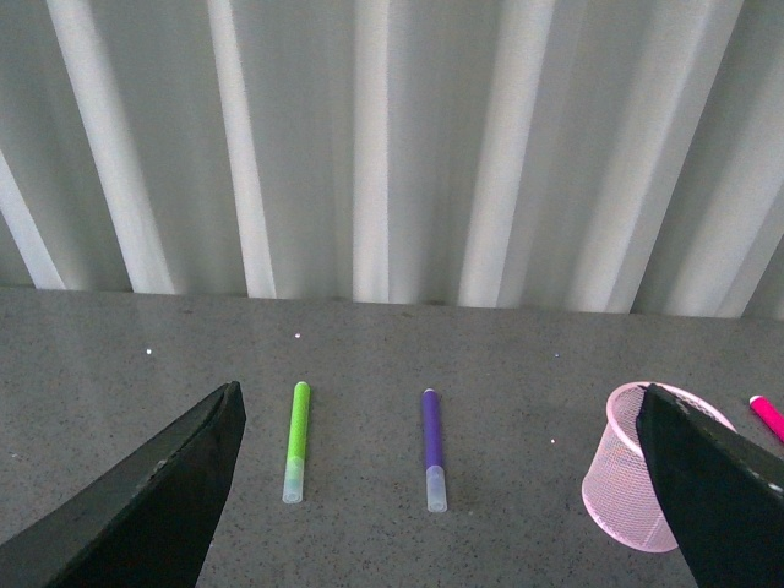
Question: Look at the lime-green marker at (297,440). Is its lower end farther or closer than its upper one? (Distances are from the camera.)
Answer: closer

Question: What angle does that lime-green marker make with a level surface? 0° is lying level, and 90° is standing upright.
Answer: 2 deg

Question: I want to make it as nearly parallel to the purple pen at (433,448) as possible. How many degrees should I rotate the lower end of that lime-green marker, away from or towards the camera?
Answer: 0 deg

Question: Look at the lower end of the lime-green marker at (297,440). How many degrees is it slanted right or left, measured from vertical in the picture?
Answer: 5 deg left

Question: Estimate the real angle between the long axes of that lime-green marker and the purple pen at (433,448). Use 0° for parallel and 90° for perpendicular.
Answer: 6 deg

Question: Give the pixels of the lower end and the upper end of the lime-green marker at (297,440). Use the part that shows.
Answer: (292,503) and (302,381)

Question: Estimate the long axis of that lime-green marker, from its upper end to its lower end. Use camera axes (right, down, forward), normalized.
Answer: x=0.09, y=0.54, z=-0.84

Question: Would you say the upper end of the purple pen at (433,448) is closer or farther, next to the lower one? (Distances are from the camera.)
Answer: farther

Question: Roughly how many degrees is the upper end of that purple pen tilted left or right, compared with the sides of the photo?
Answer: 5 deg left

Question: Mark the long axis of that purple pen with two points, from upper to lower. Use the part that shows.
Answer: (428,388) and (438,511)

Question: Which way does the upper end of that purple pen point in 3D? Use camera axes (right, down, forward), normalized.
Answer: x=0.01, y=-0.51, z=0.86

